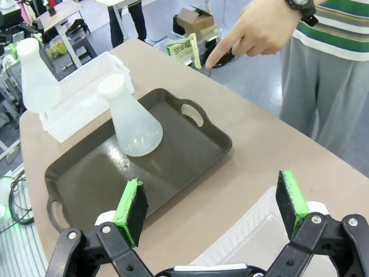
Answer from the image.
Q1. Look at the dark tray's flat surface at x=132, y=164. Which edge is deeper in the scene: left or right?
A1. left

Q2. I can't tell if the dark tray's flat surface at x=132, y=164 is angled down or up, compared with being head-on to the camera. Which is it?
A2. up

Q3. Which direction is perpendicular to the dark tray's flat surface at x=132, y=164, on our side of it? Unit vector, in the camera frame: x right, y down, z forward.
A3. (-0.24, -0.61, -0.76)

